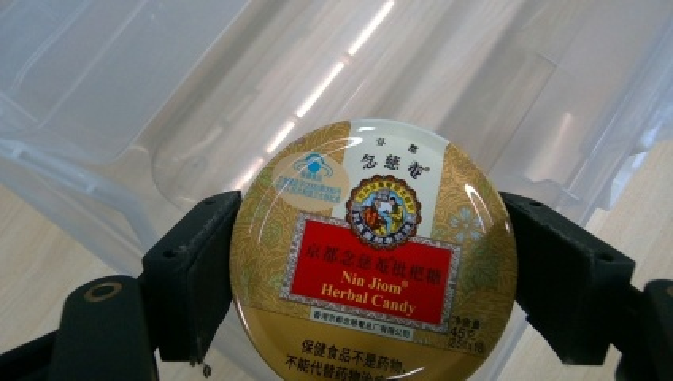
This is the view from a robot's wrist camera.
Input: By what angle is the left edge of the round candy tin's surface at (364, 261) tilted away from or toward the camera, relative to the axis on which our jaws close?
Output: 1 deg away
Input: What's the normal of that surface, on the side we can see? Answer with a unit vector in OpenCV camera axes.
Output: (-0.01, -0.08, -1.00)
